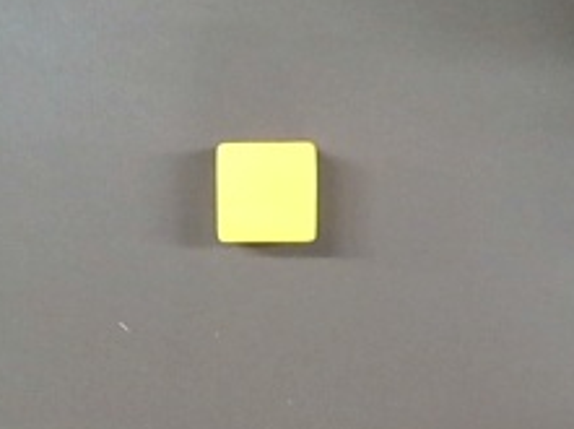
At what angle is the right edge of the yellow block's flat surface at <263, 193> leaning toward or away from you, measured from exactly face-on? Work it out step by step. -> Normal (right, down, forward): [0.02, 0.02, -1.00]
Result: 0°.
